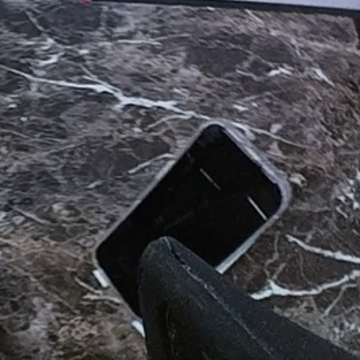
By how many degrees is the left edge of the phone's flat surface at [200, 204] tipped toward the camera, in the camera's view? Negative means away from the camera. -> -26
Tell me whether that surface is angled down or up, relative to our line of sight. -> down
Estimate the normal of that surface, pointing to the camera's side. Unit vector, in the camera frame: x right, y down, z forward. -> [-0.46, 0.22, -0.86]
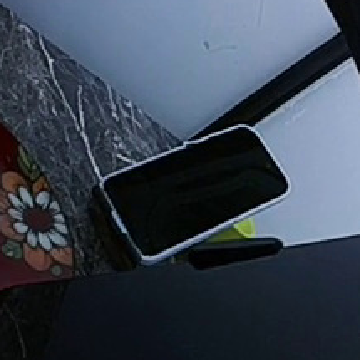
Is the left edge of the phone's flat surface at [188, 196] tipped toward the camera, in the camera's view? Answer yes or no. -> yes
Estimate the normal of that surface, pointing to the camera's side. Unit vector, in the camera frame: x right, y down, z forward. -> [0.25, -0.46, -0.85]
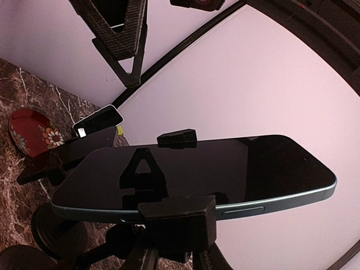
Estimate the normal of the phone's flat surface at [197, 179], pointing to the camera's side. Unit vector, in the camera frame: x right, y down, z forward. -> [-0.09, -0.93, -0.35]
